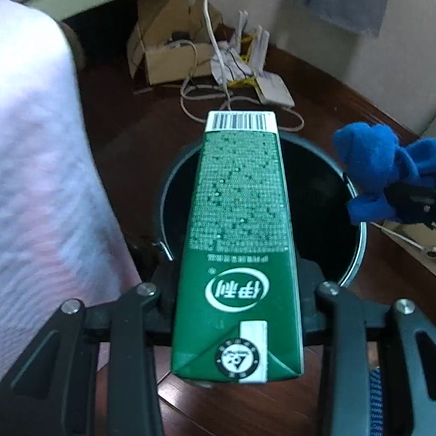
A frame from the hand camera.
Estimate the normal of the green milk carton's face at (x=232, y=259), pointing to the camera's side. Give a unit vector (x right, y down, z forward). (-0.07, -0.57, -0.82)
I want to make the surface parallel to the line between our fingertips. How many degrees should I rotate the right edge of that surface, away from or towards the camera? turn it away from the camera by 2°
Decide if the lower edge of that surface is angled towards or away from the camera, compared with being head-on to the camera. towards the camera
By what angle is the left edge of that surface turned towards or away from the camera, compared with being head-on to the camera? away from the camera by 2°
